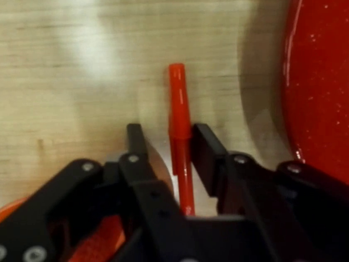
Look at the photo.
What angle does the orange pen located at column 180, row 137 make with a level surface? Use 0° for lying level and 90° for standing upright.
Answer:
1°
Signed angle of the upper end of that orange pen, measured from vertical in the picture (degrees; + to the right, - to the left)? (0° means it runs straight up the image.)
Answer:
-4
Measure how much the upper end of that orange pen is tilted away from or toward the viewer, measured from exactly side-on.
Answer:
22° toward the viewer
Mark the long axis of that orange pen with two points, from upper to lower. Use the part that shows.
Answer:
column 175, row 63 and column 185, row 215
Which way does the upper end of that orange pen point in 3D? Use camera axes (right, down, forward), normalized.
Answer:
x=-0.06, y=-0.94, z=-0.34
